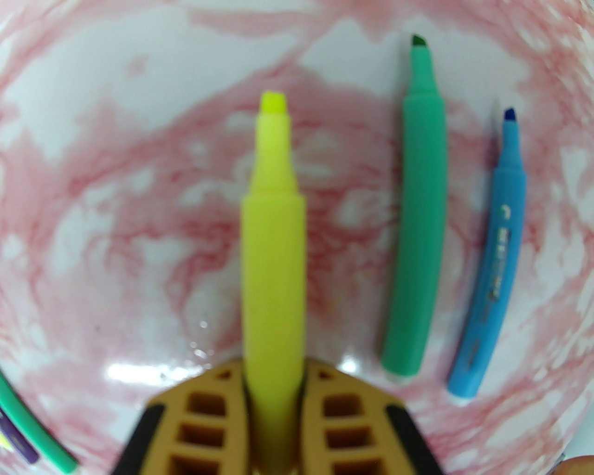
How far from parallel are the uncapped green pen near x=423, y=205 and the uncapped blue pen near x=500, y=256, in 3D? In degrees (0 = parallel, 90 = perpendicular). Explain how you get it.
Ends: lower x=398, y=375; upper x=414, y=34
Axis, upper to lower (right, down, forward): (-0.05, 0.99, 0.12)
Other ends: upper x=508, y=107; lower x=456, y=398
Other axis, lower to upper: (0.13, -0.99, -0.11)
Result: 5 degrees
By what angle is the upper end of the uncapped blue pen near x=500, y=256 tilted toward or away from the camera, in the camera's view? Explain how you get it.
Ends: upper x=508, y=107; lower x=456, y=398
Axis, lower to upper (right, down, forward): (0.13, -0.99, -0.11)
Result: Toward by 5 degrees
